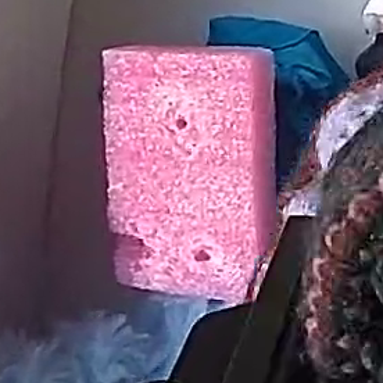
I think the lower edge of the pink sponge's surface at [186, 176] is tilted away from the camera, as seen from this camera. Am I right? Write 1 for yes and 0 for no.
1
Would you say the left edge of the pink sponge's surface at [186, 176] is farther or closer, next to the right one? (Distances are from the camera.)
farther
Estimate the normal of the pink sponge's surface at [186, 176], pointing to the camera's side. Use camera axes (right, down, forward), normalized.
(-0.39, 0.21, -0.89)
